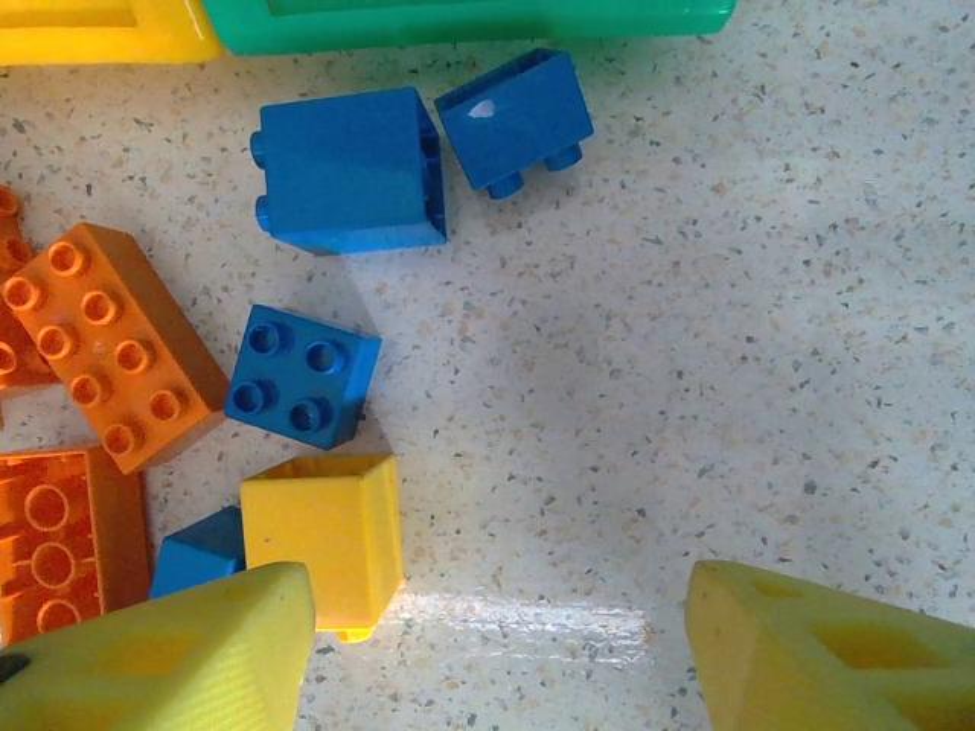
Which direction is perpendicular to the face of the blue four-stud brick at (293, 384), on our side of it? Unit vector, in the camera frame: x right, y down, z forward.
x=-0.06, y=-0.01, z=-1.00
